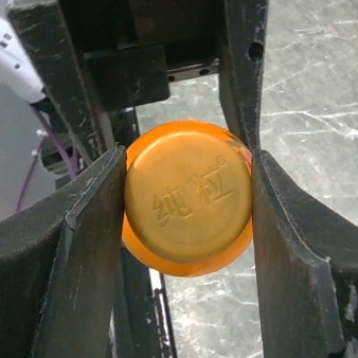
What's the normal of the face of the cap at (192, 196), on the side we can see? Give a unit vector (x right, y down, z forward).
[-0.01, 0.02, -1.00]
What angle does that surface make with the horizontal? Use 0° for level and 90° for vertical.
30°.
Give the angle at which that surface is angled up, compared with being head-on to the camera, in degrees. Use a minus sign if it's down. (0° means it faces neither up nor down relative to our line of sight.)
-3
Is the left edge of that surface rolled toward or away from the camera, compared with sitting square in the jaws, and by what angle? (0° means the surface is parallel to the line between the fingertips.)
3° toward.
